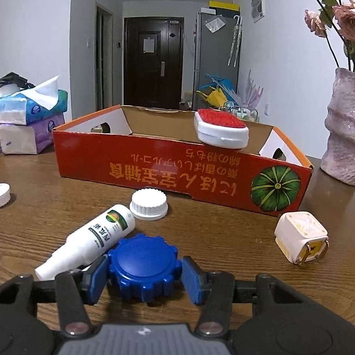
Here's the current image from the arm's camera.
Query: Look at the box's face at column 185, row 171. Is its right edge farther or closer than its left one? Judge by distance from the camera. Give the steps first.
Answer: Normal (right, down, forward): (-0.20, 0.46, -0.87)
Result: Closer.
